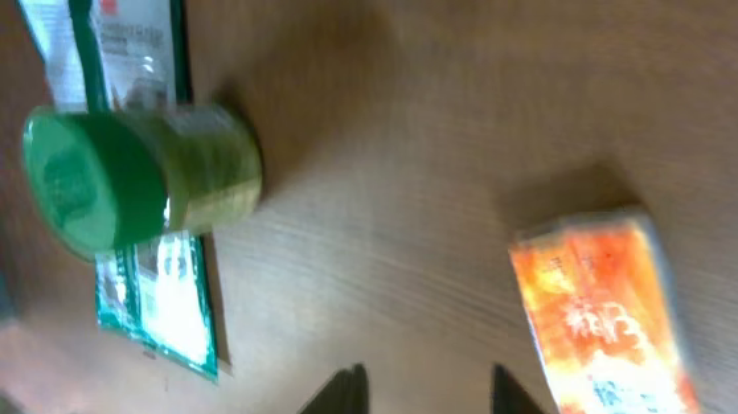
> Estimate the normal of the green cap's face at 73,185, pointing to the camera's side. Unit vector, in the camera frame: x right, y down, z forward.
(-0.54, 0.25, -0.80)
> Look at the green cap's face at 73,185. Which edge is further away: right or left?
The left edge.
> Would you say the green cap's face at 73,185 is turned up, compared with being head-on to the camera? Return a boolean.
False
